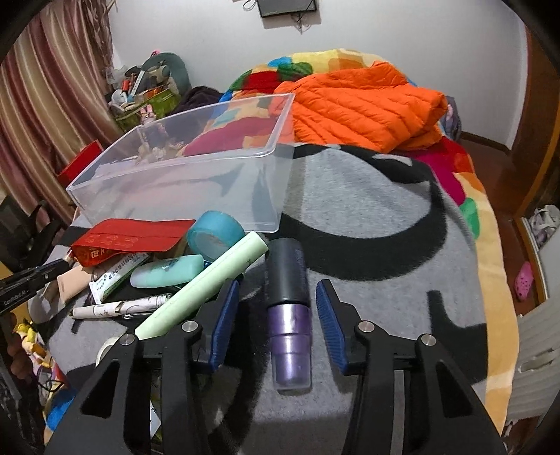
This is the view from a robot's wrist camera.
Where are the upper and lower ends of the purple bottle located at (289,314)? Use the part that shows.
(283,238) and (294,389)
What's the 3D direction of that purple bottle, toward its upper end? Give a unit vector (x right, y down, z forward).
x=-0.06, y=-0.82, z=0.56
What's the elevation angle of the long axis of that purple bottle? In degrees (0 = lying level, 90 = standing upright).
8 degrees.
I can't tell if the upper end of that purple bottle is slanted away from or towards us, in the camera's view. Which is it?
Away from us.
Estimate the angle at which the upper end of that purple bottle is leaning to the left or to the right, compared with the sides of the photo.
4 degrees to the left.
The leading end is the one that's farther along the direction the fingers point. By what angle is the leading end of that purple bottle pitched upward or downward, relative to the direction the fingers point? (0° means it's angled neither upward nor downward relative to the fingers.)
42 degrees upward.
